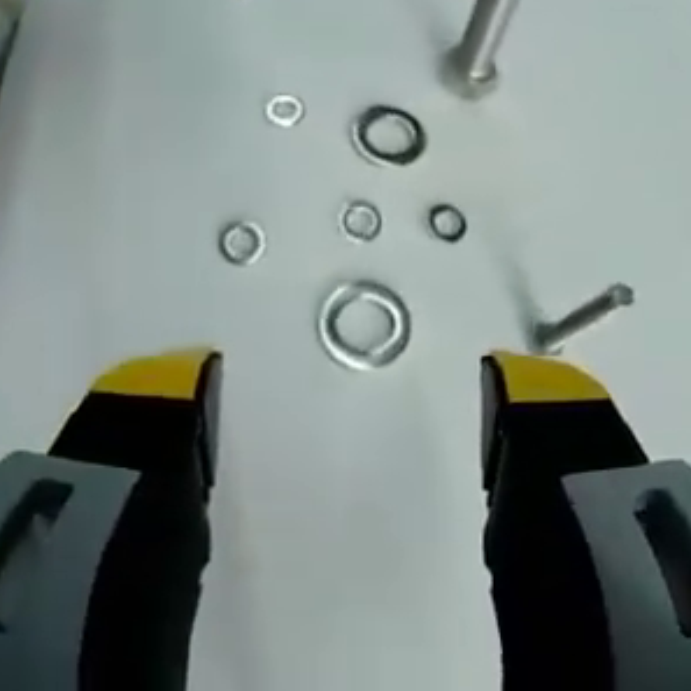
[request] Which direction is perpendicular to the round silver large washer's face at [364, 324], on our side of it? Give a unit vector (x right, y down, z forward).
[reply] (0.11, -0.21, -0.97)
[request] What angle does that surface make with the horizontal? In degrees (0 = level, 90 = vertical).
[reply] 0°
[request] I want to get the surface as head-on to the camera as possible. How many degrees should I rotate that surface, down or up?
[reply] Turn it 15° down
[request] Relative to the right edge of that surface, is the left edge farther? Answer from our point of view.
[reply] No
